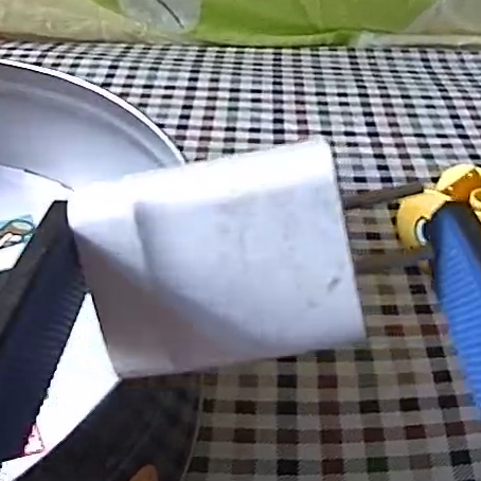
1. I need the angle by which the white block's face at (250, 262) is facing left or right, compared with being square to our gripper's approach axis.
4° left.
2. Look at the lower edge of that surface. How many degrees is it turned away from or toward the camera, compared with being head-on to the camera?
5° away.
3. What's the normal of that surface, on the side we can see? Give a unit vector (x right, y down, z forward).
(-0.08, 0.05, -1.00)
